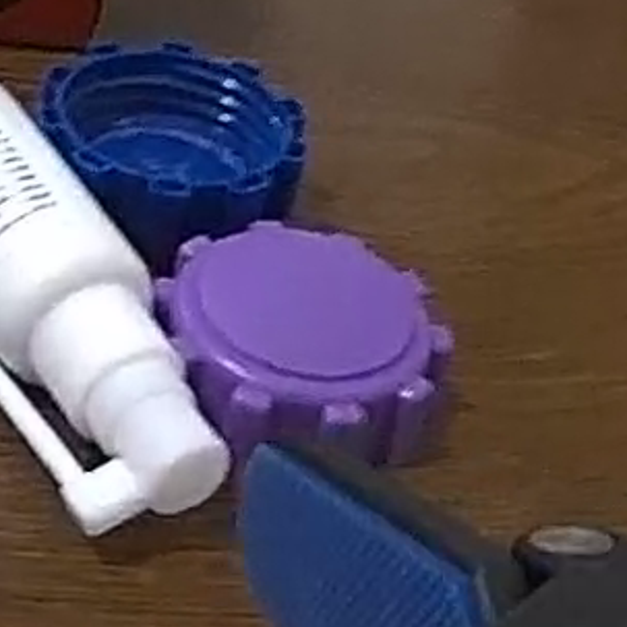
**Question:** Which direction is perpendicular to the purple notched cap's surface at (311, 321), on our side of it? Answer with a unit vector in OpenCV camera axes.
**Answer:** x=0.25, y=-0.74, z=-0.62

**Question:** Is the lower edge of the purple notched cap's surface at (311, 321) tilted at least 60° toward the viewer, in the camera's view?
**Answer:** No

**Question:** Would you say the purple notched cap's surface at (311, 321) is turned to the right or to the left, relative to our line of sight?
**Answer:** To the right

